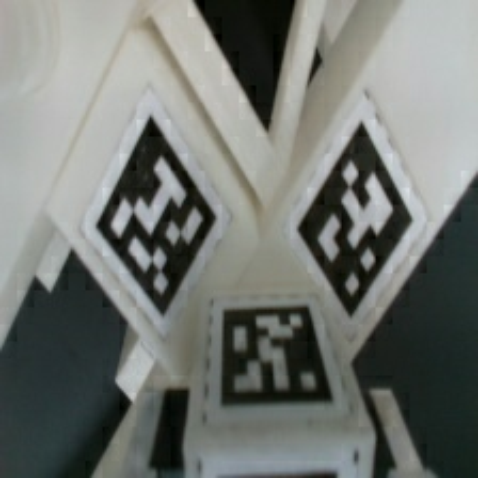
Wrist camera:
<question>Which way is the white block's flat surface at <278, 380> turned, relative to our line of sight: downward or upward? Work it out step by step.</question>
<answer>Normal (right, down, forward): x=-0.03, y=-0.92, z=-0.39
Result: Up</answer>
